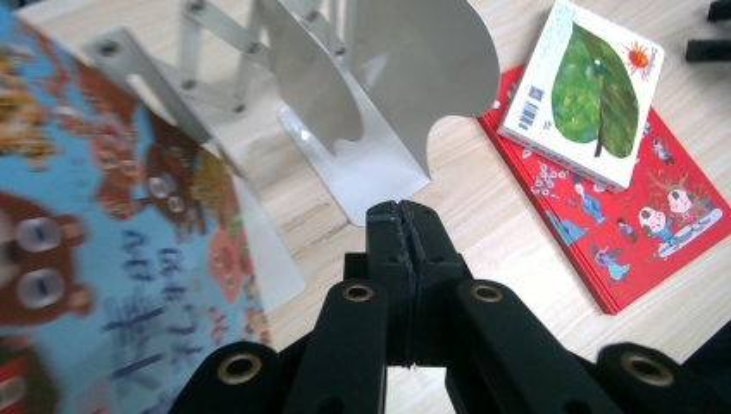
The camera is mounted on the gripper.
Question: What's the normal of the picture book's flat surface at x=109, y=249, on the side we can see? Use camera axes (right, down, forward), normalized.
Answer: [0.95, -0.31, -0.01]

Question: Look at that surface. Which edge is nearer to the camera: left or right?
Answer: the left edge

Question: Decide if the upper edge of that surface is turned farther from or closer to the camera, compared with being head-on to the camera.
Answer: farther from the camera

